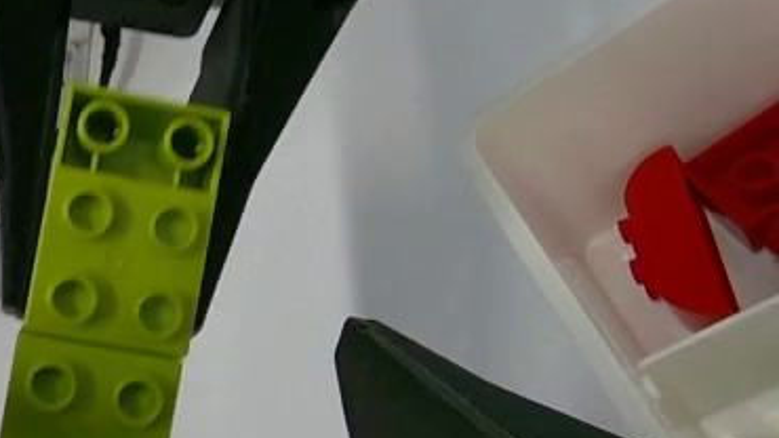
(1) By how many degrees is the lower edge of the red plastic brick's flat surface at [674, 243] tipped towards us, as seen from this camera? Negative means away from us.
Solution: 20
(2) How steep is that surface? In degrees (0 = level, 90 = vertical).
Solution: 5°.
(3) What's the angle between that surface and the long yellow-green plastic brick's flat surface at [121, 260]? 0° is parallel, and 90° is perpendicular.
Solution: 59°.
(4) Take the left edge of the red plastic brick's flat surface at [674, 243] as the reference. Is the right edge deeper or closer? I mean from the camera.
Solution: Closer.
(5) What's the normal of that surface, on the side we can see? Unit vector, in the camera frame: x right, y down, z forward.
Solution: (-0.49, -0.36, -0.80)
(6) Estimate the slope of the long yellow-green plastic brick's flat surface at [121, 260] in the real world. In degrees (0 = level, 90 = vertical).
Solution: 56°.
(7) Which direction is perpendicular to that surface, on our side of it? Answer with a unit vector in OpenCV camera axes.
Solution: (0.42, 0.01, -0.91)
